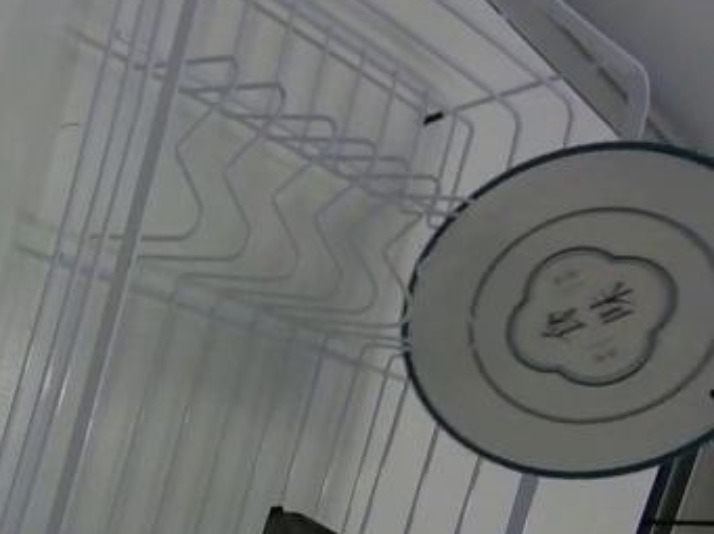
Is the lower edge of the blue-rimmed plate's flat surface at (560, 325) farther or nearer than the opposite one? nearer
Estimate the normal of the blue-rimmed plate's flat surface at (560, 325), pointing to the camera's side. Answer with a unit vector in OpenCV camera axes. x=-0.23, y=-0.26, z=-0.94
